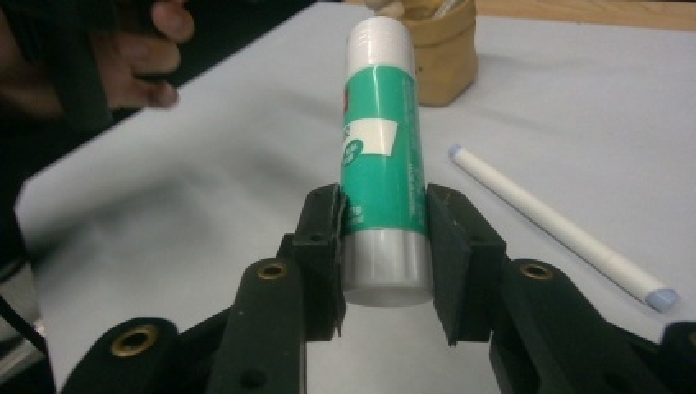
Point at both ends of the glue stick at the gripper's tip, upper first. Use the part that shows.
(375, 17) and (388, 306)

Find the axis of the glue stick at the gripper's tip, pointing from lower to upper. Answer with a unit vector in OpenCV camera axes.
(0.01, -0.89, 0.46)

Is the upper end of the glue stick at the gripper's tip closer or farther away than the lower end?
farther away

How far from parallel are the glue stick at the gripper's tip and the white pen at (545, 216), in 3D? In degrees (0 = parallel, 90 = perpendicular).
36 degrees

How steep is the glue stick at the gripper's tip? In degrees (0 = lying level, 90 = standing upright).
15 degrees

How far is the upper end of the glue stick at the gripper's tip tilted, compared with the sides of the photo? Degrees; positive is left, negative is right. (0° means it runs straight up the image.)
3

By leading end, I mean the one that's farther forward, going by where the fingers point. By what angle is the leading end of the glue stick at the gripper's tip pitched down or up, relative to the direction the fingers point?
44 degrees up

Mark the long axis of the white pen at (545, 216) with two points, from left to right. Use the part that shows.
(450, 149) and (670, 305)

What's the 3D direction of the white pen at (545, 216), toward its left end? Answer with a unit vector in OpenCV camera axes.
(-0.45, -0.55, 0.70)

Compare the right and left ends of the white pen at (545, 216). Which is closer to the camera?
right

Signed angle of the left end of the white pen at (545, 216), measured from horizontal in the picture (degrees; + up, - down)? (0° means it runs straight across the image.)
35

